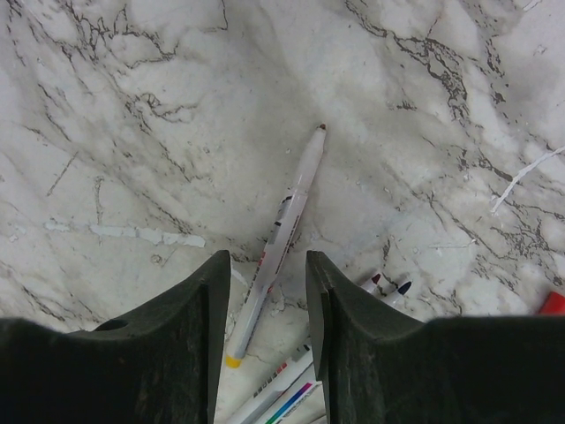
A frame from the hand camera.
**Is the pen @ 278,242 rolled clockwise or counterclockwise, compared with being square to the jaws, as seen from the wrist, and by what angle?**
25 degrees clockwise.

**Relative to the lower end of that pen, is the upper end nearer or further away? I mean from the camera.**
Nearer.

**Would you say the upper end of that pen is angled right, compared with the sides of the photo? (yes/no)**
Yes.

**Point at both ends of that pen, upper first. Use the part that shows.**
325,125 and 229,366

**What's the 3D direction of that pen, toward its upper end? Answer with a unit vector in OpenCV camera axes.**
[0.36, -0.91, -0.22]

